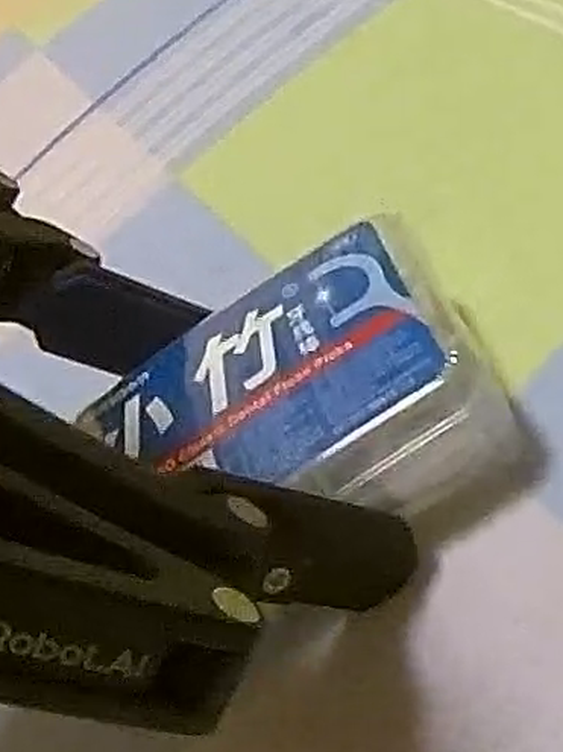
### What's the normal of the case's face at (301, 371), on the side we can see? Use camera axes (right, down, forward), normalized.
[-0.48, -0.57, -0.67]

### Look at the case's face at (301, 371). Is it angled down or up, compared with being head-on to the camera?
Up

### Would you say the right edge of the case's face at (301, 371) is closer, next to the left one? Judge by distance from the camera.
Yes

